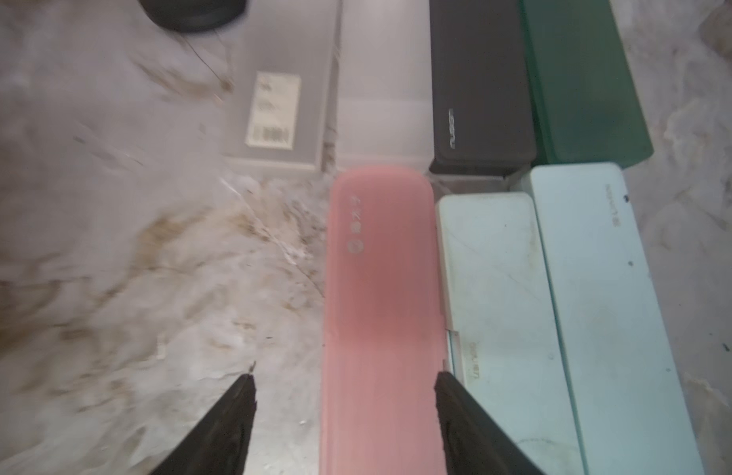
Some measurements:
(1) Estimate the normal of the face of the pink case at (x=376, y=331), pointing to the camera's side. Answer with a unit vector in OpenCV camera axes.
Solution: [0.10, -0.21, -0.97]
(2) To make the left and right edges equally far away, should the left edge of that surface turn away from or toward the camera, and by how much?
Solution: Turn it 8 degrees away from the camera
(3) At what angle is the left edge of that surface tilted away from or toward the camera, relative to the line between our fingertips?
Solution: 2 degrees toward the camera
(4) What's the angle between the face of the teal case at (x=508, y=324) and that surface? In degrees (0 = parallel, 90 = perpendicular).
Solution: 3 degrees
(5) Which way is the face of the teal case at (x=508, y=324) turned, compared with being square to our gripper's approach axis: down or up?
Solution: Up
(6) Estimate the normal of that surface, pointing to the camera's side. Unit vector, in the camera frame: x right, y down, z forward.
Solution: [0.05, -0.23, -0.97]
